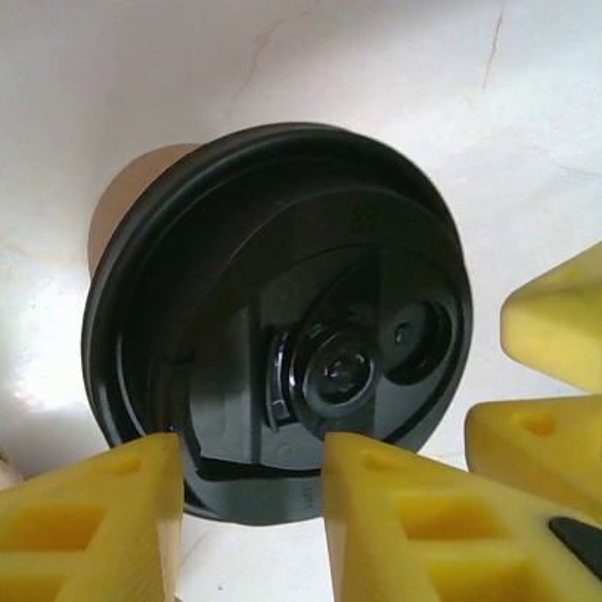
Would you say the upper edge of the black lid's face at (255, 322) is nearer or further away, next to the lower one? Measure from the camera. Nearer.
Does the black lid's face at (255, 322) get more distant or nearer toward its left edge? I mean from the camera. Nearer.
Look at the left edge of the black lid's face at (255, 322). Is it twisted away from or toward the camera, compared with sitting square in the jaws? Toward.
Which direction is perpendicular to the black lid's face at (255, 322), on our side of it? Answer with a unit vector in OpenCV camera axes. (0.51, 0.32, -0.80)
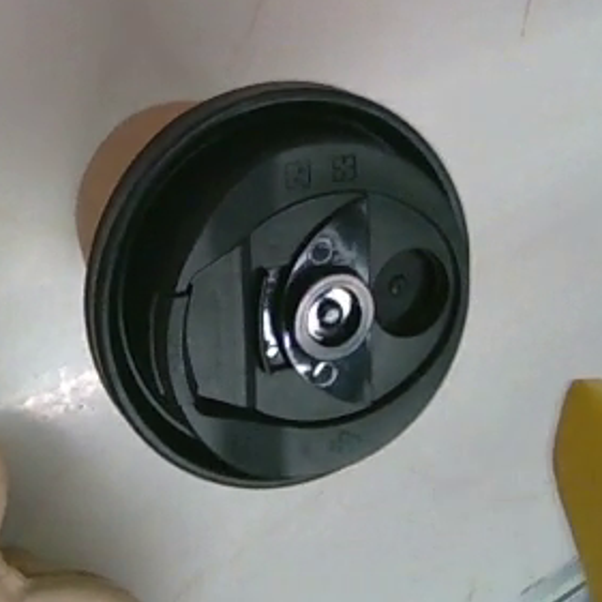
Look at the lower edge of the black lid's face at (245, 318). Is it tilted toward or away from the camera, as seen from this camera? Away.
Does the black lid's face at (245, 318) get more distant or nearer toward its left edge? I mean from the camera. Nearer.
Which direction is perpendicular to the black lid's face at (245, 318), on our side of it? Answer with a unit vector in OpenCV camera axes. (0.46, 0.30, -0.84)
